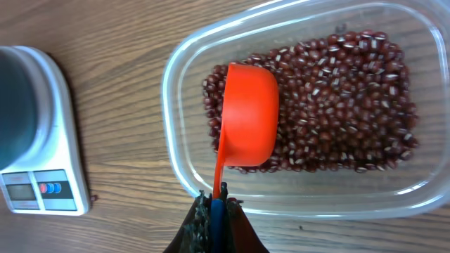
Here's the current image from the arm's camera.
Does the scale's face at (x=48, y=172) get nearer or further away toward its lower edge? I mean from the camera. Further away.
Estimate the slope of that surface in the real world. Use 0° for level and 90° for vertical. 5°.
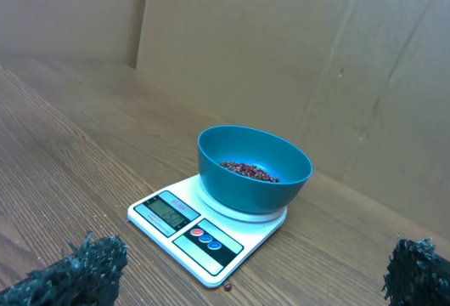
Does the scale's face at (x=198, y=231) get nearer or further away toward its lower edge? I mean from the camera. Nearer.
